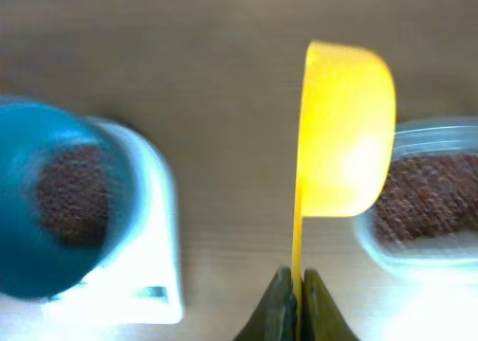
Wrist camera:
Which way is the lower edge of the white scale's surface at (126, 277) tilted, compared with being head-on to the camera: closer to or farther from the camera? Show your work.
Normal (right, down, forward): x=-0.24, y=0.18, z=-0.95
Result: farther from the camera
